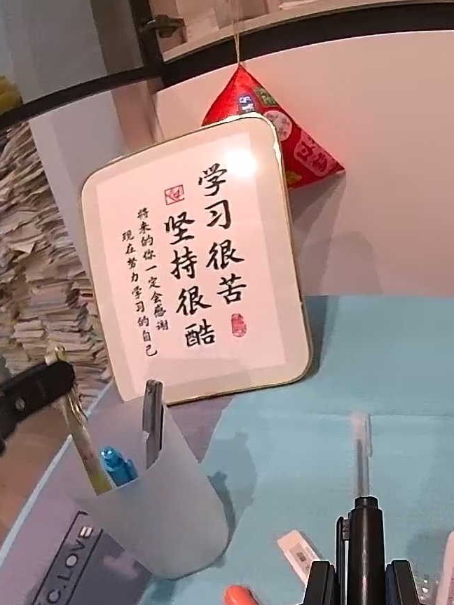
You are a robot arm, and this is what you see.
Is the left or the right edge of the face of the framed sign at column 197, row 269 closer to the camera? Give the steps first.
Normal (right, down, forward): x=-0.29, y=0.07, z=-0.95
Result: Right
